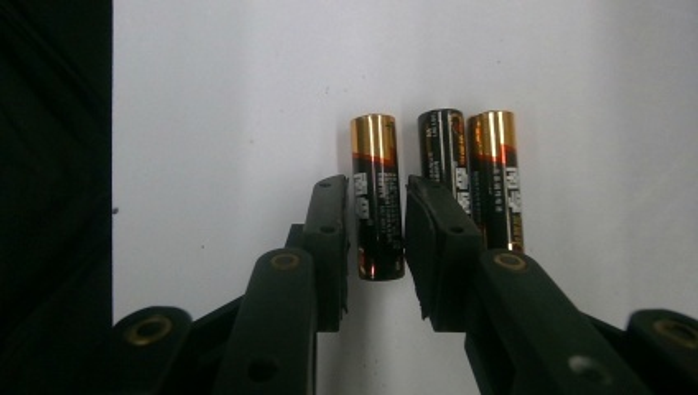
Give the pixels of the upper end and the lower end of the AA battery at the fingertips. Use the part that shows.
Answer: 369,114 and 384,279
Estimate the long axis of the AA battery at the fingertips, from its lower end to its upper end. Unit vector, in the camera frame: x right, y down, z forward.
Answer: (-0.08, -1.00, 0.04)
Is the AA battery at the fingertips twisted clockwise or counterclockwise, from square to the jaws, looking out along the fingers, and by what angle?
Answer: 5° counterclockwise
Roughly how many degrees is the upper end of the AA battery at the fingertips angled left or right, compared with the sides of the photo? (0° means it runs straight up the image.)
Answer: 5° left
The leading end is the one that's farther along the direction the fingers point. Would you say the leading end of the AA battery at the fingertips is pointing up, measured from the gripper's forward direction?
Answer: yes
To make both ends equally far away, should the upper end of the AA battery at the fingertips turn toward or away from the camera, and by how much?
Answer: turn it 2° toward the camera
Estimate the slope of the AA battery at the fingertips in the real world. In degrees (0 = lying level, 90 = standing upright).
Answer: 0°
